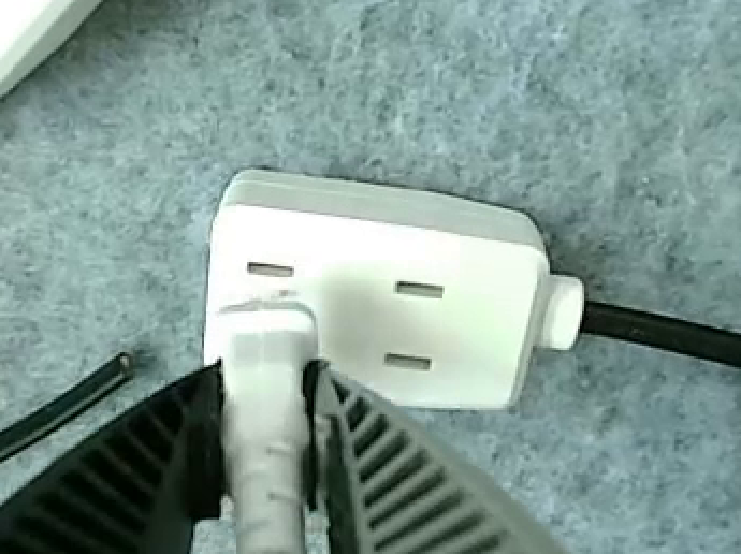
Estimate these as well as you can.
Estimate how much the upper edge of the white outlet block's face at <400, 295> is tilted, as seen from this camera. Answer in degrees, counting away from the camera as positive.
-29
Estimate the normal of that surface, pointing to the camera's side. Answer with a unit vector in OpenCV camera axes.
x=-0.01, y=0.47, z=-0.88
